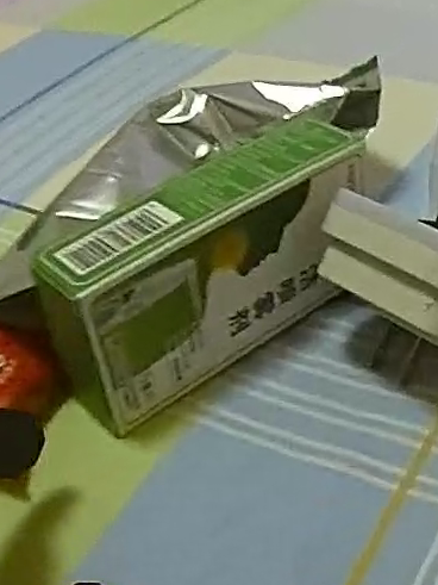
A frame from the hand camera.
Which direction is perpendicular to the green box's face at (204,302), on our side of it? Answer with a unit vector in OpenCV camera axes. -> x=0.61, y=0.36, z=-0.71
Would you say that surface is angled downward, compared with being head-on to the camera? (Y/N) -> Y
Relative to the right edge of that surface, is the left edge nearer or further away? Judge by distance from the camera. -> Nearer
